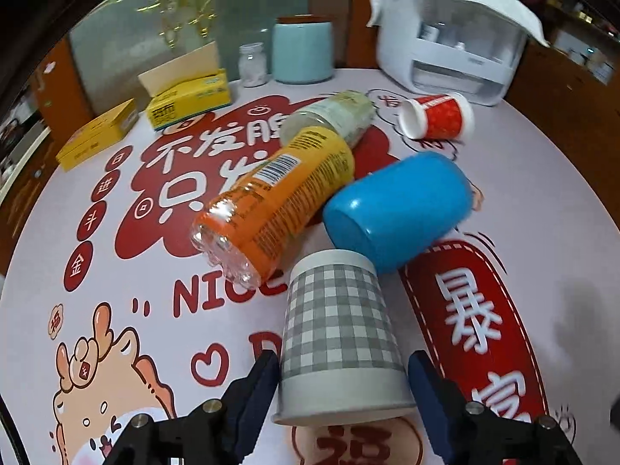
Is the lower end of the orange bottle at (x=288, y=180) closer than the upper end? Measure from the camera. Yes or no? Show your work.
Ends: lower (x=225, y=277); upper (x=362, y=92)
Axis, upper to lower (right, down, forward): [-0.40, 0.75, -0.53]
Result: Yes
